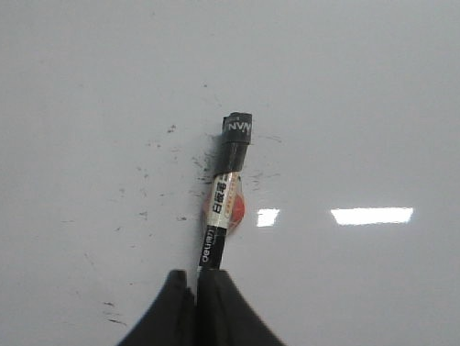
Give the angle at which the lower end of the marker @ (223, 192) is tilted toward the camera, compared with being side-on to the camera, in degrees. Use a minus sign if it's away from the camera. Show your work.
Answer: Ends: lower (206, 272); upper (239, 112)
Axis, upper to lower (right, down, forward): [-0.20, 0.98, 0.03]
Result: -4
